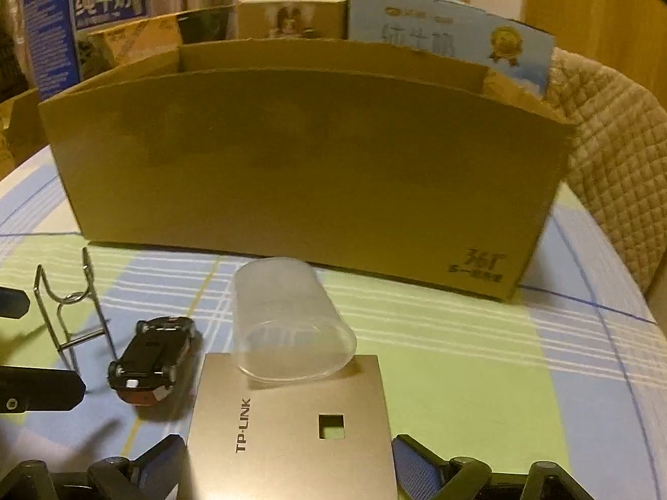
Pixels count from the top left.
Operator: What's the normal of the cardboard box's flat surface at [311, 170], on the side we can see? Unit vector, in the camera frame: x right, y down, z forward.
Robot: x=-0.16, y=0.60, z=-0.79
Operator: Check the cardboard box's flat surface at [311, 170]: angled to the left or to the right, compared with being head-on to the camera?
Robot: Left.
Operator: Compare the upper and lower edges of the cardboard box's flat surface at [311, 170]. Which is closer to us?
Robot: Upper.
